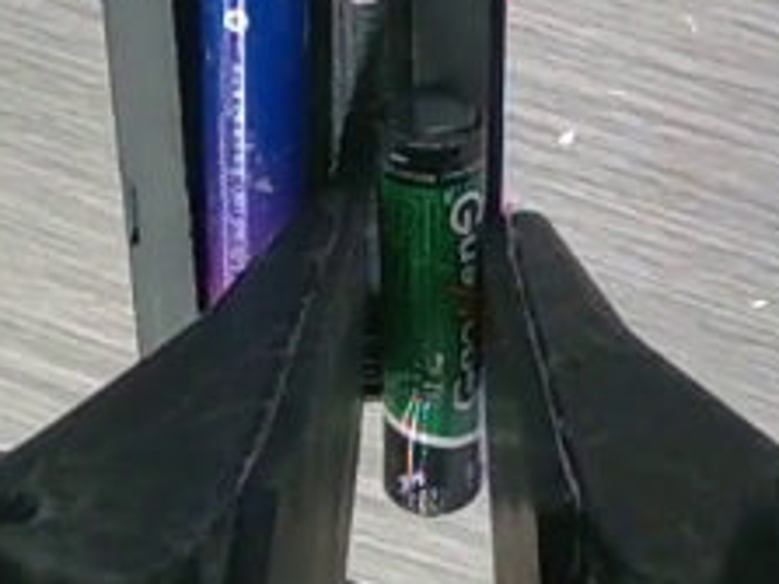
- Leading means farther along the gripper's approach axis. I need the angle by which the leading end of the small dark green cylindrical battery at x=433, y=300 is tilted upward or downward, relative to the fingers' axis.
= Up by 50°.
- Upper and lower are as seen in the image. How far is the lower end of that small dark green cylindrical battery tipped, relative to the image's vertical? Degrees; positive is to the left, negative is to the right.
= 0
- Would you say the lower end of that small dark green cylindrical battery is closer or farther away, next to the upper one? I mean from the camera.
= Farther away.
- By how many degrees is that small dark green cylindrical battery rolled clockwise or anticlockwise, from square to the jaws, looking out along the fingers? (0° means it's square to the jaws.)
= 0°.
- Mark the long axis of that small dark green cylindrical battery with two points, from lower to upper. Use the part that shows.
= x=433, y=515 and x=433, y=92
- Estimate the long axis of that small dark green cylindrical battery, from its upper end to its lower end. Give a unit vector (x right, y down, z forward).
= [0.01, 0.95, 0.32]
